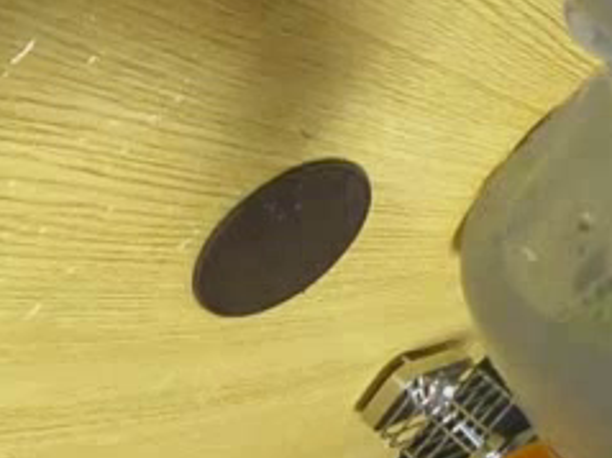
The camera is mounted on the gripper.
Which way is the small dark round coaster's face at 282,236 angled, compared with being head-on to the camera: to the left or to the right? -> right
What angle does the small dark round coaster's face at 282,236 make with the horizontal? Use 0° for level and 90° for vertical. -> 0°
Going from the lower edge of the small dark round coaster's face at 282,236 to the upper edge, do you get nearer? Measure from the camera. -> yes
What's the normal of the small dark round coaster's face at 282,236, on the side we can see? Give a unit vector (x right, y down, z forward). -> (0.60, 0.64, -0.49)
